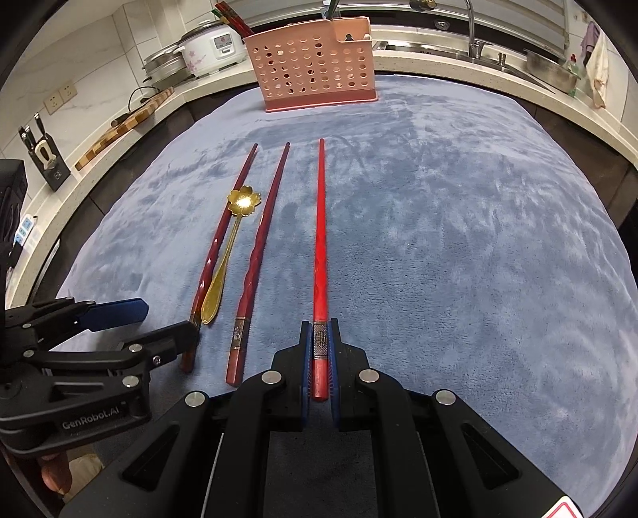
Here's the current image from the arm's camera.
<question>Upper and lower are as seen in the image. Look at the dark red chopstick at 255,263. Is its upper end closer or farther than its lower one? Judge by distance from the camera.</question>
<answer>Farther</answer>
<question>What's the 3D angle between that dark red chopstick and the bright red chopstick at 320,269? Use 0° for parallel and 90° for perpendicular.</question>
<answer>3°</answer>
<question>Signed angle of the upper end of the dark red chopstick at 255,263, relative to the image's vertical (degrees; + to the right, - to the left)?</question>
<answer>13</answer>
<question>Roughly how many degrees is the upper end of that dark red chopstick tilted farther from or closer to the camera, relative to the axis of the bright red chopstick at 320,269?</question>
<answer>Closer by 3°</answer>
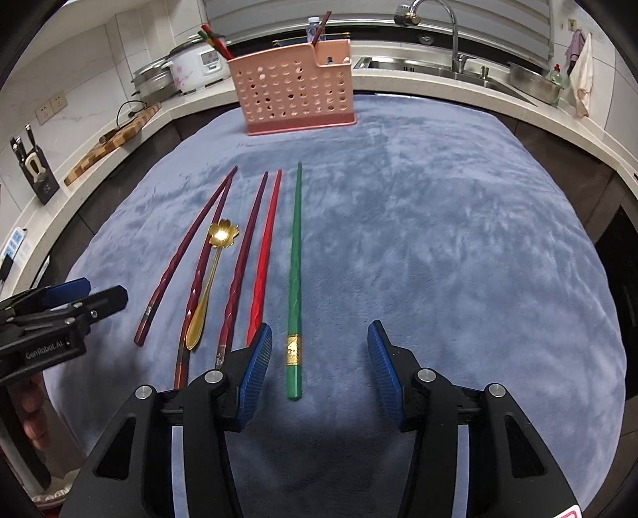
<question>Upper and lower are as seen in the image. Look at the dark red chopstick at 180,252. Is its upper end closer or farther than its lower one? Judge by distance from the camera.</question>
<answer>Farther</answer>
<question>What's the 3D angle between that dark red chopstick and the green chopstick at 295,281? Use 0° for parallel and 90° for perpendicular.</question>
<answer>12°</answer>
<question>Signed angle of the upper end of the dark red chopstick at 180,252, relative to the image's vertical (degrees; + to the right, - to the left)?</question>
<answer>29</answer>
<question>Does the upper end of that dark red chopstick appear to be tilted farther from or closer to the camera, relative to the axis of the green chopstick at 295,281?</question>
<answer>Closer</answer>
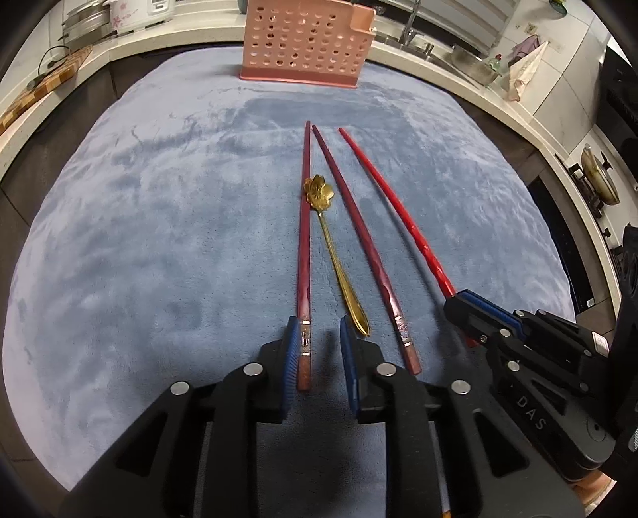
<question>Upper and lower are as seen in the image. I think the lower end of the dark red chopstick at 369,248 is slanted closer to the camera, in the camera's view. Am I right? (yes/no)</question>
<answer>Yes</answer>
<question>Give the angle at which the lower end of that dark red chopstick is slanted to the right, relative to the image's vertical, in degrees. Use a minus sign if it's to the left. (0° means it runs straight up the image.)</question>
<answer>23</answer>
